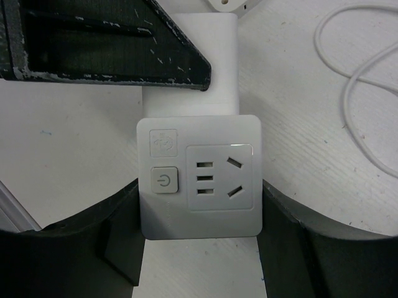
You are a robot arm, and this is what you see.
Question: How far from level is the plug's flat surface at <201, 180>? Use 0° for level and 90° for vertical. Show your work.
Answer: Normal (right, down, forward): (-0.02, -0.02, -1.00)
Up: (-0.27, -0.07, -0.96)
Result: 15 deg

